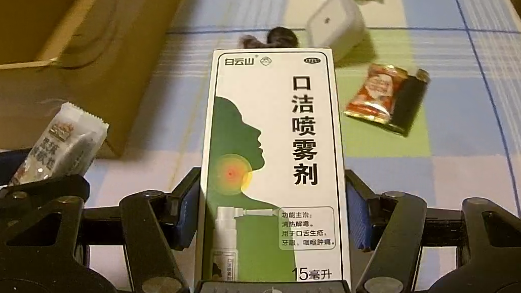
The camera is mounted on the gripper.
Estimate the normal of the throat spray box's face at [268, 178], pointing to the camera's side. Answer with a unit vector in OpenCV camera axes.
(-0.05, -0.40, -0.92)

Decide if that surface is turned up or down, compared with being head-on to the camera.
up

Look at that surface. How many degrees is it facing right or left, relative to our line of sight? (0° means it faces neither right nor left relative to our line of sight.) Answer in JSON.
{"direction": "left", "degrees": 2}

